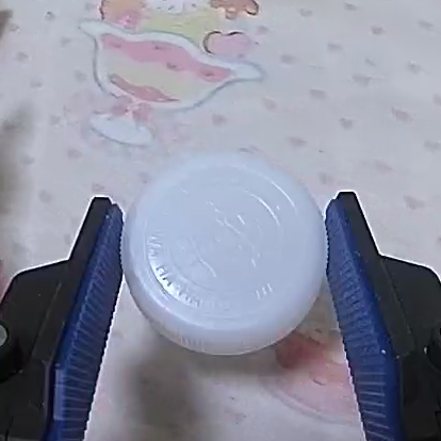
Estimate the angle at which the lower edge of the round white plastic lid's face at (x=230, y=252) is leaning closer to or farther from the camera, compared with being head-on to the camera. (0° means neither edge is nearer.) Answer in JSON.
{"direction": "closer", "degrees": 17}

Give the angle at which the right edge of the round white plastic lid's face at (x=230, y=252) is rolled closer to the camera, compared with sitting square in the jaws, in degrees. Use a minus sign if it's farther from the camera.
1

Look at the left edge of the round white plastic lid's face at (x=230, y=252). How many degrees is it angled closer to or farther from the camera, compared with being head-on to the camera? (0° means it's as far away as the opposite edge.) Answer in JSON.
{"direction": "none", "degrees": 0}

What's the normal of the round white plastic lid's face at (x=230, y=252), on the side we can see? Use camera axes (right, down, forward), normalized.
[-0.02, -0.34, -0.94]

